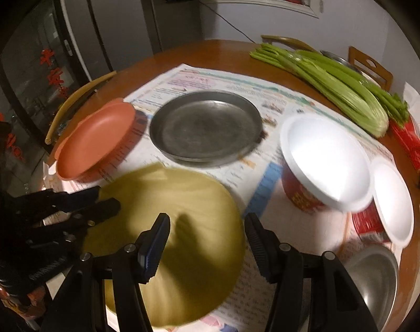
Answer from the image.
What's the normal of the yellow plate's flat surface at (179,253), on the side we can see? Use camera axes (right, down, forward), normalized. x=-0.07, y=-0.55, z=-0.83
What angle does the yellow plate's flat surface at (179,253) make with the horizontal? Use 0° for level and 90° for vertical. 1°
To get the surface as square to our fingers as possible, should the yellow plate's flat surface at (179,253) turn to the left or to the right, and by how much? turn it right by 7°
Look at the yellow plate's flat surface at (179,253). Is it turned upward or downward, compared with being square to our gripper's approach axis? up
